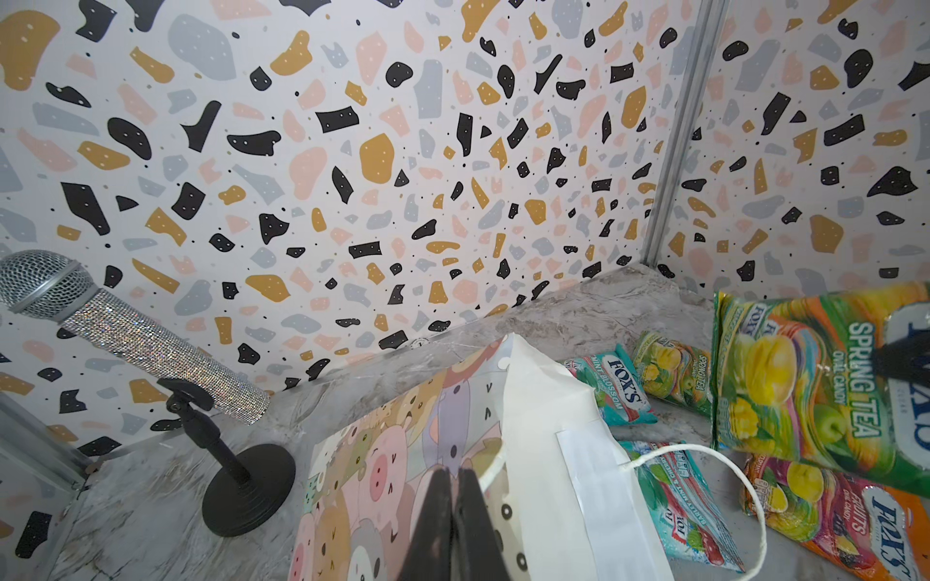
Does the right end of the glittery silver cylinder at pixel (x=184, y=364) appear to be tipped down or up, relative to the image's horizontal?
down

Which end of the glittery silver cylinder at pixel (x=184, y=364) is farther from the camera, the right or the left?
right

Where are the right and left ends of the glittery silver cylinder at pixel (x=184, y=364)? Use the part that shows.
(x=266, y=408) and (x=78, y=308)

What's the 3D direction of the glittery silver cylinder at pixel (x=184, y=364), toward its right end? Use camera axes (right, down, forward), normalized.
(0.46, 0.64, 0.61)

